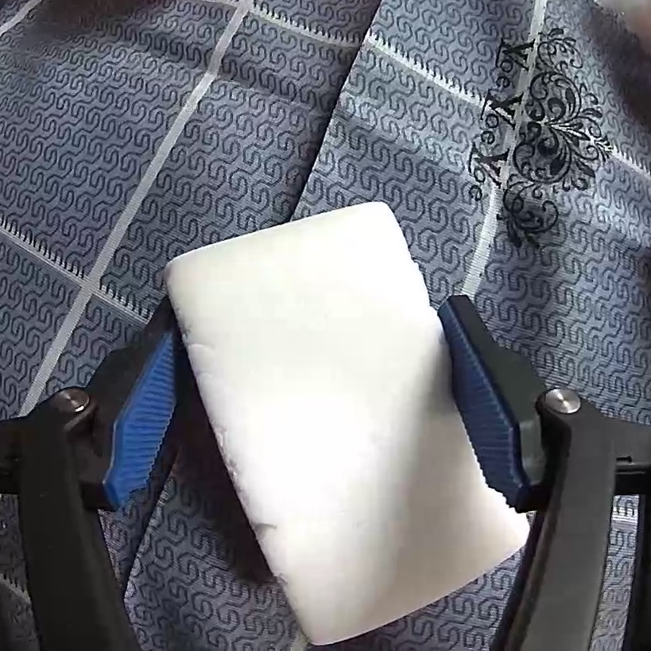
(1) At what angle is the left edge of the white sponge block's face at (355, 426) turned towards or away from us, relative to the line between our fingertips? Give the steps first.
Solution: Normal (right, down, forward): [0.08, -0.17, -0.98]
Line between the fingertips: [1.00, 0.00, 0.03]
Result: Towards by 3°
